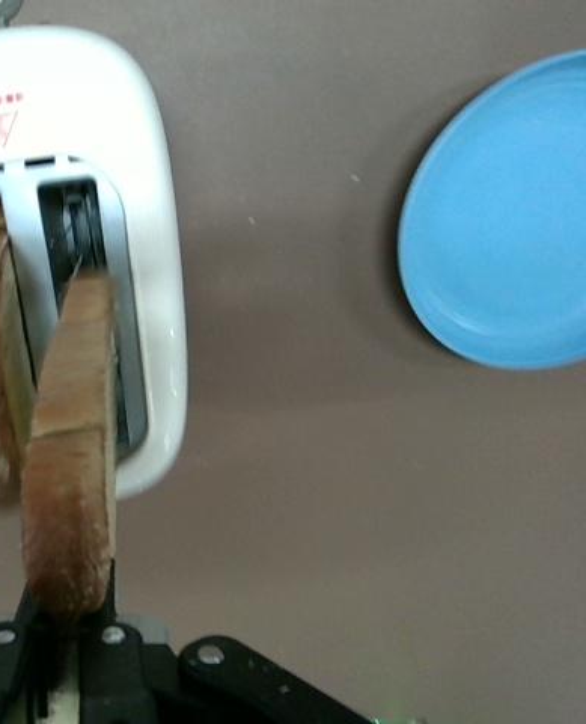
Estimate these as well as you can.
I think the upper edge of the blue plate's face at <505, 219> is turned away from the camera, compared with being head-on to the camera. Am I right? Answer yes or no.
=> no
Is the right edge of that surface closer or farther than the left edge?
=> farther
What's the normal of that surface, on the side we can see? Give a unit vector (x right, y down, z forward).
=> [0.26, 0.37, -0.89]
